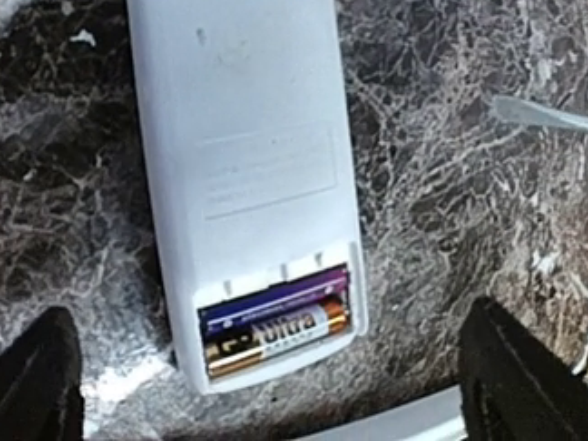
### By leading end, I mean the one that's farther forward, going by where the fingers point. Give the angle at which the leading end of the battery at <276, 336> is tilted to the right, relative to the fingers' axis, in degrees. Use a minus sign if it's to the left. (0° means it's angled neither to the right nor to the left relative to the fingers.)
60

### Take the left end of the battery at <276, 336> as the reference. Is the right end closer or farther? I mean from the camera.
farther

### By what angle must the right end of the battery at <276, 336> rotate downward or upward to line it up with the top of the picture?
turn it 20 degrees down

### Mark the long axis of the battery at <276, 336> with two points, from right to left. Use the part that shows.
<347, 308> and <203, 361>

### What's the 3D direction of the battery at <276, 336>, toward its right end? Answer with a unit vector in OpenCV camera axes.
x=0.83, y=-0.24, z=0.50

